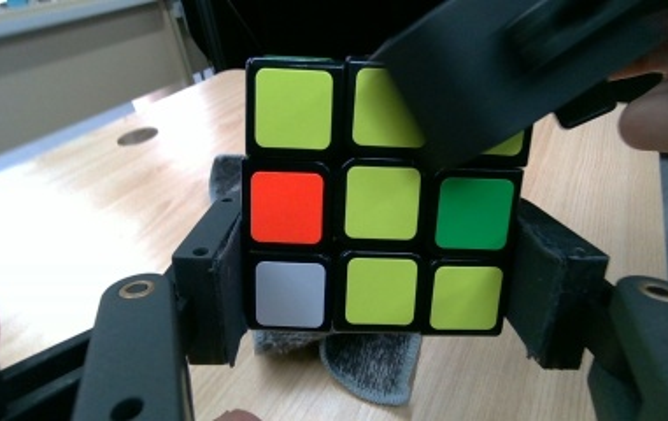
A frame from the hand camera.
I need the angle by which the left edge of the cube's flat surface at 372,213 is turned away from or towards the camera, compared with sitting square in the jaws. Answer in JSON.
{"direction": "away", "degrees": 3}

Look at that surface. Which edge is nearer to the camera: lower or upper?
upper

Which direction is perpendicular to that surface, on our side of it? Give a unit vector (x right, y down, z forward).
x=-0.04, y=0.23, z=-0.97

